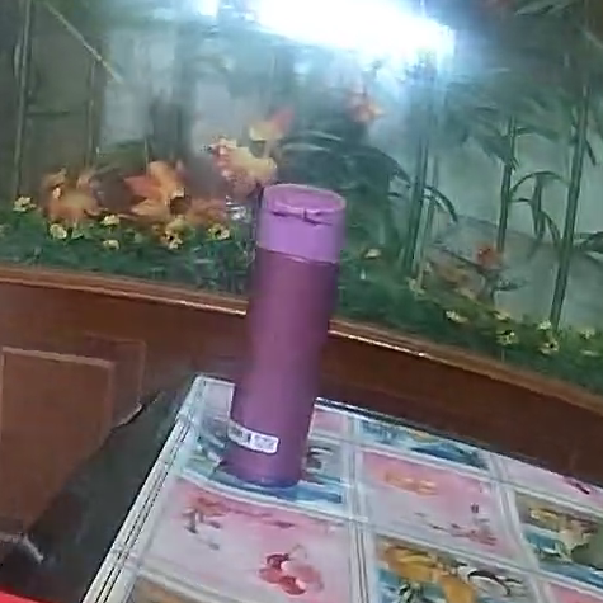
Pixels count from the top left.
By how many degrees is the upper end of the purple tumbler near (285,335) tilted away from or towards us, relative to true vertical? 0°
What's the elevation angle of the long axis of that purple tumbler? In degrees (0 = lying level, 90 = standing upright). 87°
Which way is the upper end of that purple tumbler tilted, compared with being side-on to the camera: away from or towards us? Towards
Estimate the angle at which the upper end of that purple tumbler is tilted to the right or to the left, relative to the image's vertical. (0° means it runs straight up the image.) Right by 10°
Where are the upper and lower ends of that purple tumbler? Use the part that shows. (309,187) and (255,484)
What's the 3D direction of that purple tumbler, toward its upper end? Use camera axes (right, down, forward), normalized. [0.20, -0.97, -0.13]
